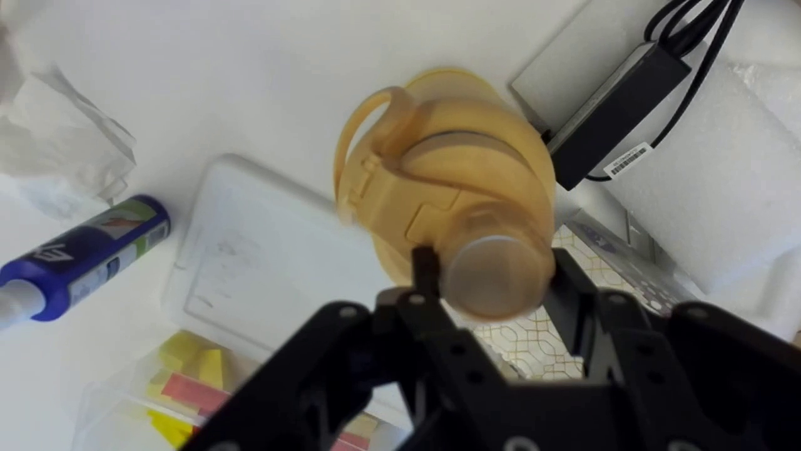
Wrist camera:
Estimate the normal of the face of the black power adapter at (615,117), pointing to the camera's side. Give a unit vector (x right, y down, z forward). (-0.17, 0.35, -0.92)
